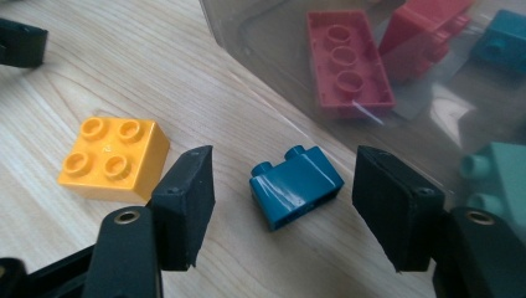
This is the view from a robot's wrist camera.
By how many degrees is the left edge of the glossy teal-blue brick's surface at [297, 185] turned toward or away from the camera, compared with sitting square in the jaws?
2 degrees away from the camera
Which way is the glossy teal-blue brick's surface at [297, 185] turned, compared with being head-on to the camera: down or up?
Up
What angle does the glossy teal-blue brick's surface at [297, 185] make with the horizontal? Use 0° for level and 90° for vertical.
1 degree
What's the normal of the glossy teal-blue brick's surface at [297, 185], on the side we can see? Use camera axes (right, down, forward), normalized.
[-0.03, -0.48, -0.88]
